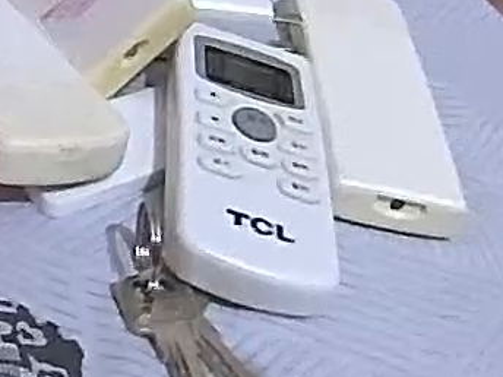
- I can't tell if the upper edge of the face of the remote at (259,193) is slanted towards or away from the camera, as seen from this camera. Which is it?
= Away
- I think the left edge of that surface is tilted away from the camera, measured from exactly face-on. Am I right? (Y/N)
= N
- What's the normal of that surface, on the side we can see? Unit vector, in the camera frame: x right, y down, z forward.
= (0.37, -0.73, -0.57)
